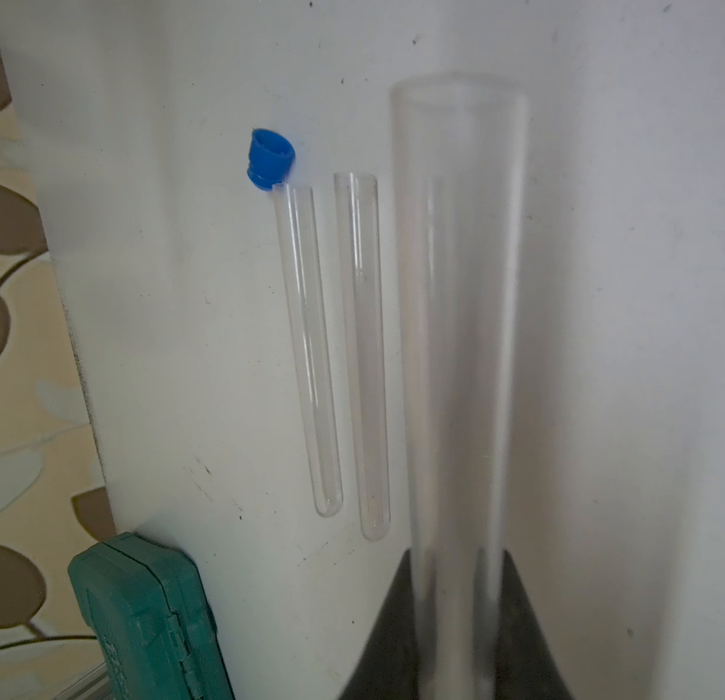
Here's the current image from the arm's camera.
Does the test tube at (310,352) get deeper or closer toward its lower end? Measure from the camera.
deeper
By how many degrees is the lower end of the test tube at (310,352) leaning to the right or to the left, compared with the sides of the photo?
to the right by 7 degrees
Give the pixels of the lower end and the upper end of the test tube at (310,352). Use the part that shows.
(330,516) and (290,183)
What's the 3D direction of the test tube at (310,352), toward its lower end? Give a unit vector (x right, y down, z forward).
[0.09, 0.97, 0.22]
